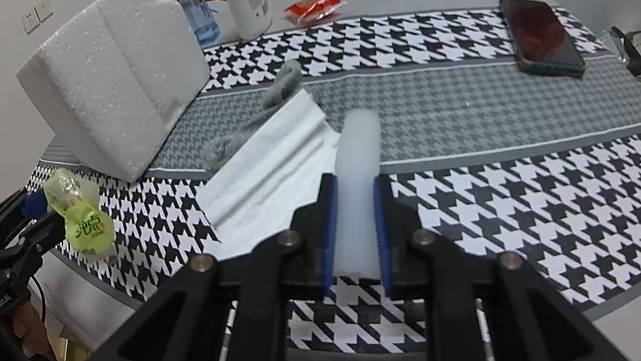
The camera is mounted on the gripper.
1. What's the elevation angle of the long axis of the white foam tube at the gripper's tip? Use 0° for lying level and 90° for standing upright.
13°
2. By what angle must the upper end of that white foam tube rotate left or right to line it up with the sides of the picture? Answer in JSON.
{"turn": "left", "degrees": 3}
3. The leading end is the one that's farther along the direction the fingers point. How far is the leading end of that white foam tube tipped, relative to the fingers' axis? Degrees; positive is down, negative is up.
-15
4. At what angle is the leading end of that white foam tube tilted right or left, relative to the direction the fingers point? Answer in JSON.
{"direction": "right", "degrees": 3}
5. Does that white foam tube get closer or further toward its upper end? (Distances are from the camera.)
further
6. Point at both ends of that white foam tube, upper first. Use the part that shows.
(361, 110) and (351, 277)
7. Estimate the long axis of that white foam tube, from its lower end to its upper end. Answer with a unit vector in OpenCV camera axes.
[0.14, -0.70, 0.70]
